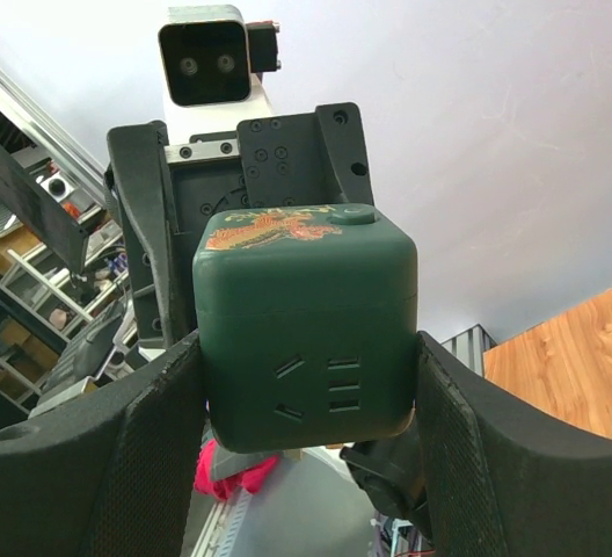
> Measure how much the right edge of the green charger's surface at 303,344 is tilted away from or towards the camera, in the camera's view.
3° away
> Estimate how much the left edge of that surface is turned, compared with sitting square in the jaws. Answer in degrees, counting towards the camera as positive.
6
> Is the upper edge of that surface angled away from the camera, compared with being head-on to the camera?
no
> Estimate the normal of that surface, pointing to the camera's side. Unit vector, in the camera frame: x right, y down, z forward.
x=0.05, y=0.28, z=-0.96
